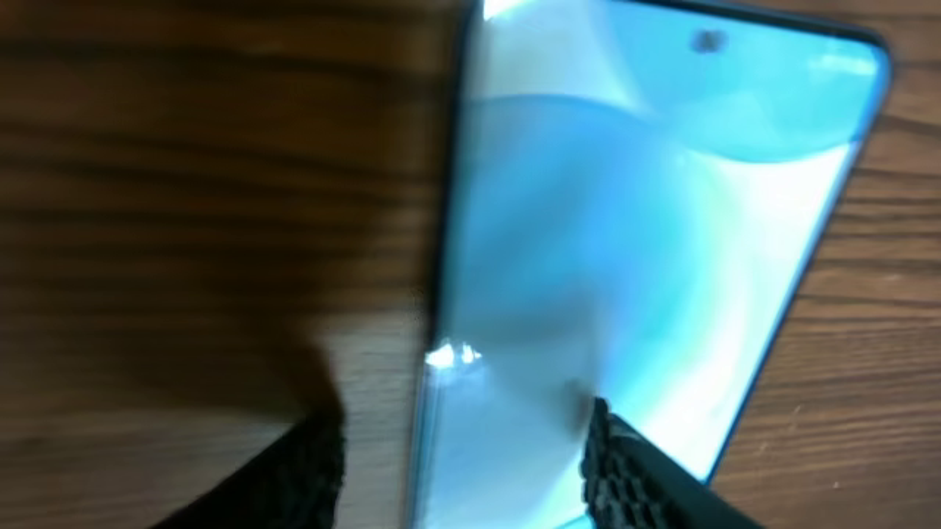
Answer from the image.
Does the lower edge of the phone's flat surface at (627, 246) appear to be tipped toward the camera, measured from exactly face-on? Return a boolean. false
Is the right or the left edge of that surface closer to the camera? the left edge
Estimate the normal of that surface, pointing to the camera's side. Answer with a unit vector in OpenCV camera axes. x=0.18, y=0.43, z=-0.89
